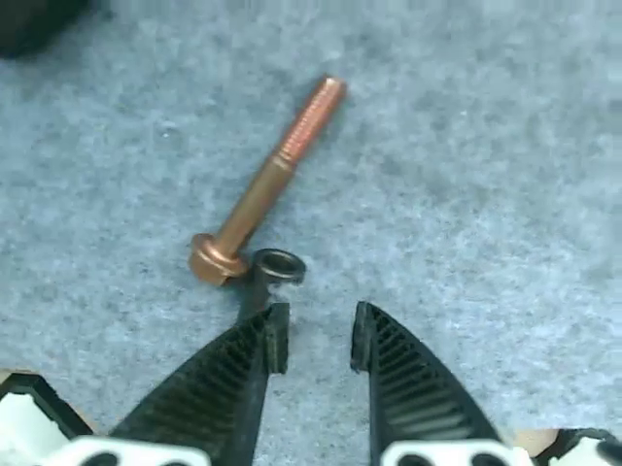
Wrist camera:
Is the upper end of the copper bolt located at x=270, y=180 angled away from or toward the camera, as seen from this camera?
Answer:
Toward
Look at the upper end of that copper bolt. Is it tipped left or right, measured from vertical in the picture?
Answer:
Right
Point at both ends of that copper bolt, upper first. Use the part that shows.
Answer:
x=339, y=78 and x=203, y=280
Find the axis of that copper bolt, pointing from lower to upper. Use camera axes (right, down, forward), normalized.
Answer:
x=0.57, y=-0.79, z=-0.24
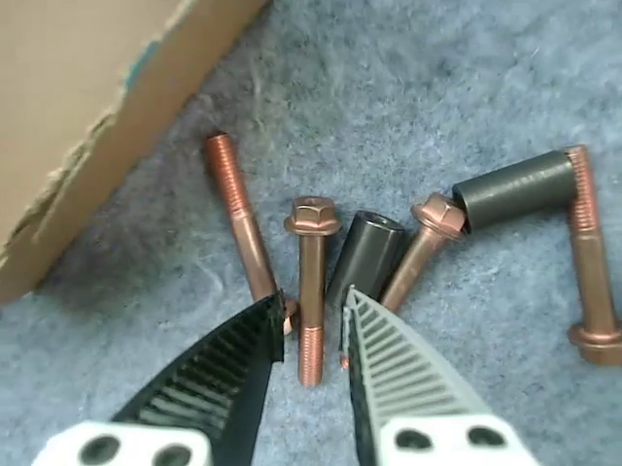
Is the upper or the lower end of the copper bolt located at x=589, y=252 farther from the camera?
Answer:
Lower
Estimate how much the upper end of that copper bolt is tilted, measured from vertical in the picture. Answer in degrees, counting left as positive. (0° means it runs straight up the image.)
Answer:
4
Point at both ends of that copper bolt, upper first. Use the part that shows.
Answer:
x=581, y=145 and x=596, y=363
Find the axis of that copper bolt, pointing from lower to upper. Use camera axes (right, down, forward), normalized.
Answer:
x=-0.18, y=-0.97, z=-0.18
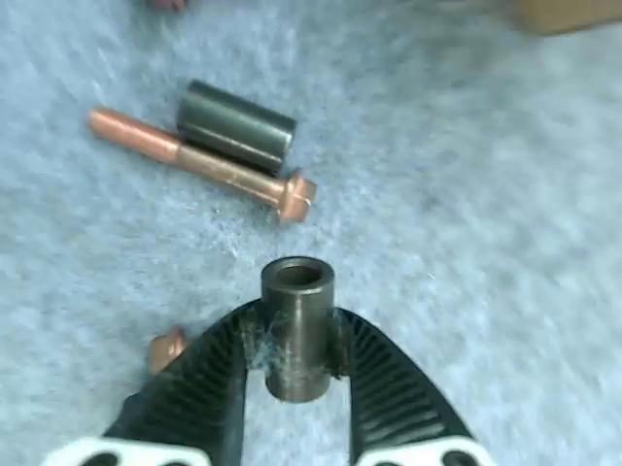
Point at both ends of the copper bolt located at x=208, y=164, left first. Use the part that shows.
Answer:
x=89, y=116 and x=310, y=205
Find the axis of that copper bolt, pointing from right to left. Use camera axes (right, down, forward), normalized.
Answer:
x=-0.93, y=-0.37, z=-0.03
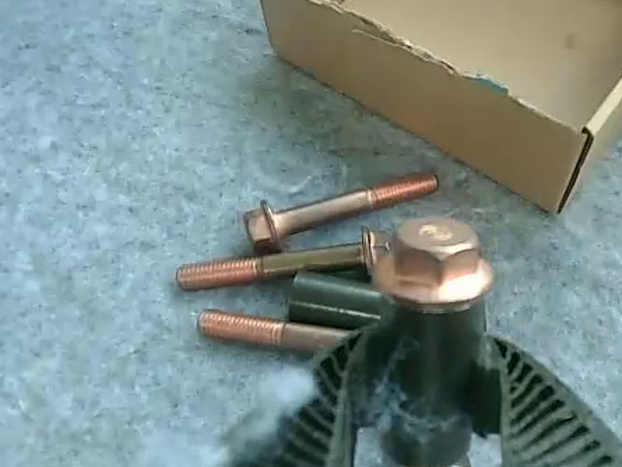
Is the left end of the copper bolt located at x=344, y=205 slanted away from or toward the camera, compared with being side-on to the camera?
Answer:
Toward
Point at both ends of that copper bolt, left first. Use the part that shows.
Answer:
x=247, y=233 and x=437, y=179
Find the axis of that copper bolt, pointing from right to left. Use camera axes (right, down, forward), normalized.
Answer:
x=-0.94, y=0.29, z=-0.19
